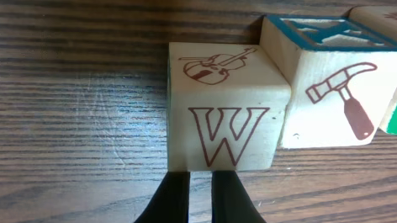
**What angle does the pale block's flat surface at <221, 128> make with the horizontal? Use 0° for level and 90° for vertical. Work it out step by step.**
Normal (right, down, forward): [0.08, 0.59, -0.80]
Up: [0.11, 0.59, -0.80]
Result: 1°.

